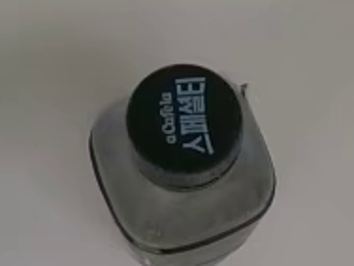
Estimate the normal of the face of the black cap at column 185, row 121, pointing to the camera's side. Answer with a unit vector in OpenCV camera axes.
[-0.01, -0.31, -0.95]

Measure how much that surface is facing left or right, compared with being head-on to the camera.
0 degrees.

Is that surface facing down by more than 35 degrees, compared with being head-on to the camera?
No.

